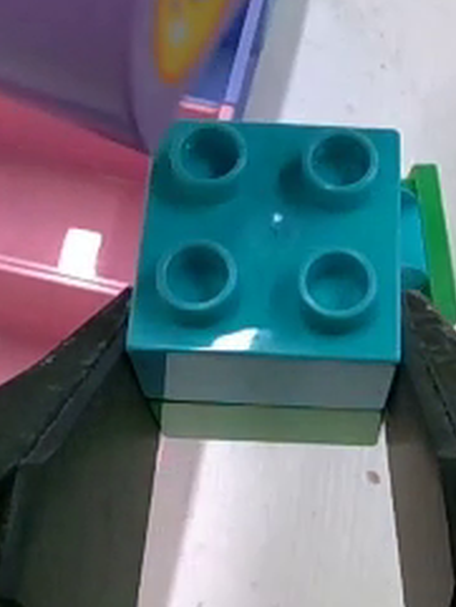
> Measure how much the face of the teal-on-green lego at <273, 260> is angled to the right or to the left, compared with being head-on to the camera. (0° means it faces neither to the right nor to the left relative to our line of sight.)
2 degrees to the left
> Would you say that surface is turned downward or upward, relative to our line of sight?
upward
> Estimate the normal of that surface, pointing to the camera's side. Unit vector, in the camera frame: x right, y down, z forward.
[-0.08, -0.30, -0.95]
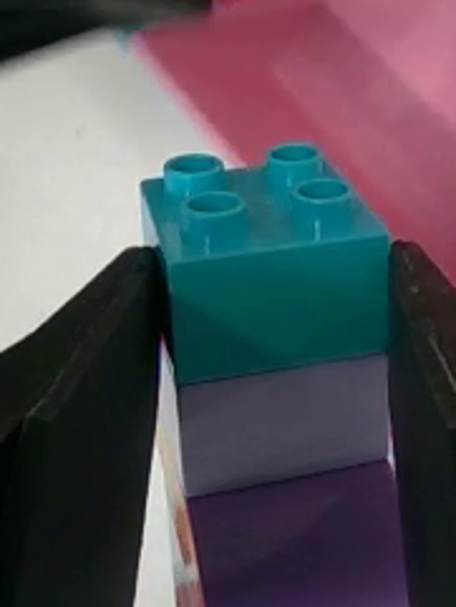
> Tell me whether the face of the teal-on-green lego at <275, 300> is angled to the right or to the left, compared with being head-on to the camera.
to the right
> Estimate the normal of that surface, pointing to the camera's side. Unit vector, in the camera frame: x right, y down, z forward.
[0.17, 0.50, -0.85]
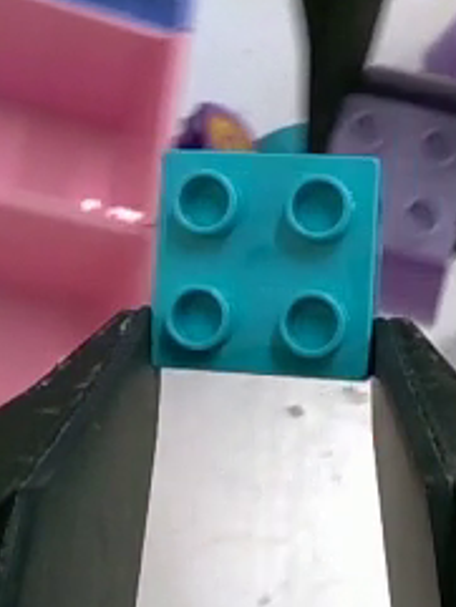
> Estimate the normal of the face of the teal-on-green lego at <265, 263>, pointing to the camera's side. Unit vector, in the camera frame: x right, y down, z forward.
[-0.17, 0.06, -0.98]
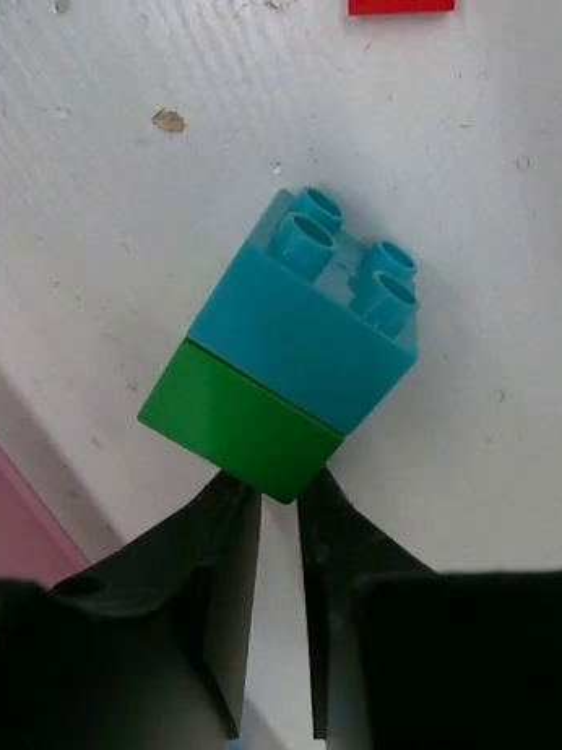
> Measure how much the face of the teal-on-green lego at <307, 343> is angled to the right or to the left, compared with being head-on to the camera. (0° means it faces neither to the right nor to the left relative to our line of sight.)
4 degrees to the left
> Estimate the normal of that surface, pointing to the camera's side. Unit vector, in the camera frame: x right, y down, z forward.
[-0.11, 0.41, -0.91]
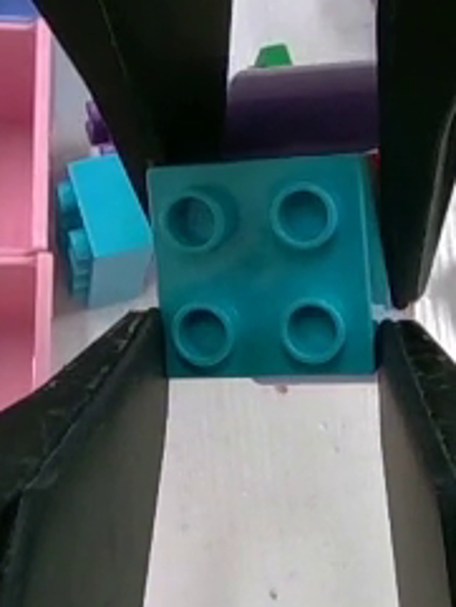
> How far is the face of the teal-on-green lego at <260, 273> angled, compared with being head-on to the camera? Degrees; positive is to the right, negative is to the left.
-13
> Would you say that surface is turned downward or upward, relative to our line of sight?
downward
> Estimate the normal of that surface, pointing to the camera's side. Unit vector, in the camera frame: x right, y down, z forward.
[-0.24, 0.27, -0.93]
